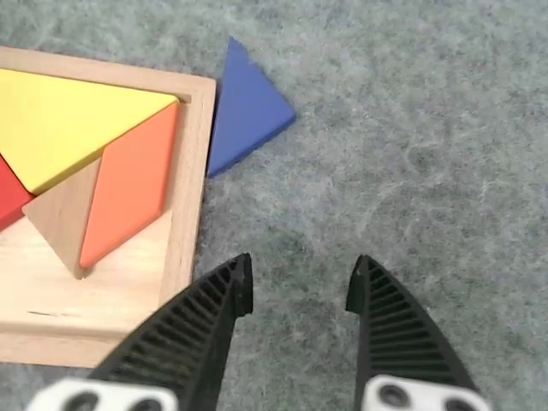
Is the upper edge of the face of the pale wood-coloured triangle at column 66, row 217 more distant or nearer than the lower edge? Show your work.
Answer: Normal (right, down, forward): (0.15, -0.21, -0.97)
Result: More distant.
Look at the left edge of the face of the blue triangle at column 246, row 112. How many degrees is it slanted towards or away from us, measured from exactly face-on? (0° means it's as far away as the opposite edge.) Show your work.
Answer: Normal (right, down, forward): (0.10, -0.21, -0.97)
Result: 2 degrees towards us.
